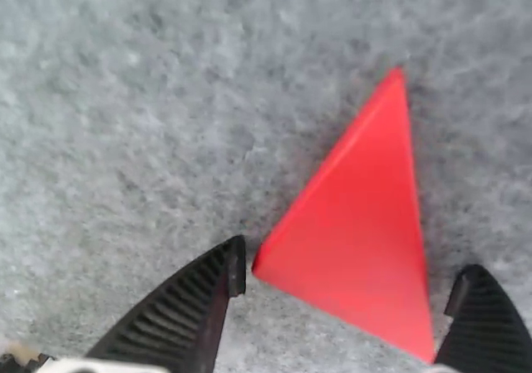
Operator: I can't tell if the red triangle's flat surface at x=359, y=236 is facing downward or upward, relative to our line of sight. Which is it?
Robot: Down
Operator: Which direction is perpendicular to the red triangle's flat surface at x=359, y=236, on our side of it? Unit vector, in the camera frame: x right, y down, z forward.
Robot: (-0.18, 0.51, -0.84)
